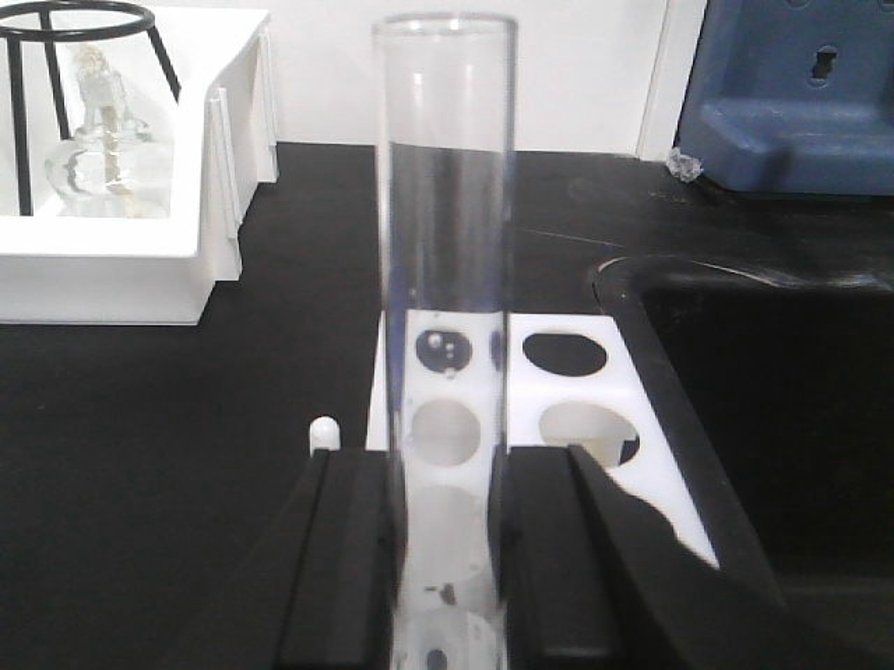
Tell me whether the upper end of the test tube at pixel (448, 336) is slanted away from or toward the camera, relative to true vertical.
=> away
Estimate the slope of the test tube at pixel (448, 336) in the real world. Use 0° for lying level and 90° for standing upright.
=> 76°
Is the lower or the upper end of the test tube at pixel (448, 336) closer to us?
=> upper
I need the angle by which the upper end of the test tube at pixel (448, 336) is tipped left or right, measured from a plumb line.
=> left by 2°
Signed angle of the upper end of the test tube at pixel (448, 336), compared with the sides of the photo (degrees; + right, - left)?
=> 1
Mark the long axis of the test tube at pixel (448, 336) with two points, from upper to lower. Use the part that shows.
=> (454, 14) and (441, 669)
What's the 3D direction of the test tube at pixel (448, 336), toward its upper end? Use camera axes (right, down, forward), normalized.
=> (0.02, -0.93, -0.36)
